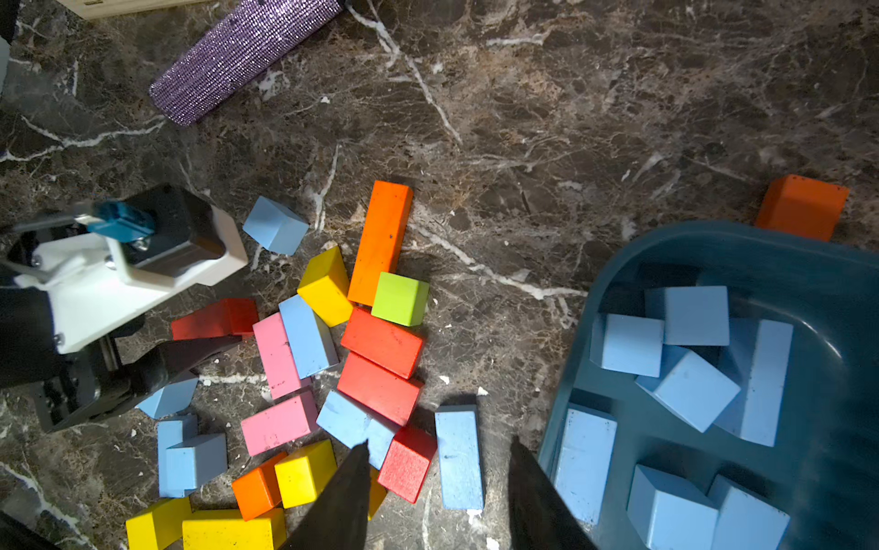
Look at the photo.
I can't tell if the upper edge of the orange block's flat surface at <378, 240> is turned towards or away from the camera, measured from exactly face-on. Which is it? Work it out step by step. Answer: Normal (right, down, forward): (-0.21, -0.09, -0.97)
Result: away
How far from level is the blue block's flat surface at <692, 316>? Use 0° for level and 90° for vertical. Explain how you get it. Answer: Normal (right, down, forward): (-0.23, -0.06, -0.97)
Up: (-0.22, -0.08, -0.97)
Result: 1°
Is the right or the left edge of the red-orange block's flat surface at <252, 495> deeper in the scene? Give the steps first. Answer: Normal (right, down, forward): (-0.18, -0.09, -0.98)
Result: left
